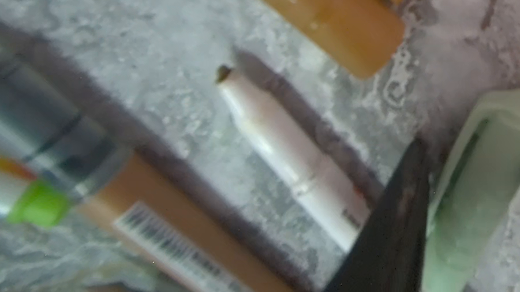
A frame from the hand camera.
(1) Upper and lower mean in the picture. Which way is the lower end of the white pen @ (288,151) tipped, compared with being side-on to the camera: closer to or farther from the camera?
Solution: Farther
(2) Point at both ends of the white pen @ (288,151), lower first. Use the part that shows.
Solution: (360,234) and (218,68)
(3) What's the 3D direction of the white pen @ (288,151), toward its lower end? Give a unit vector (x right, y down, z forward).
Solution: [0.64, 0.68, 0.35]
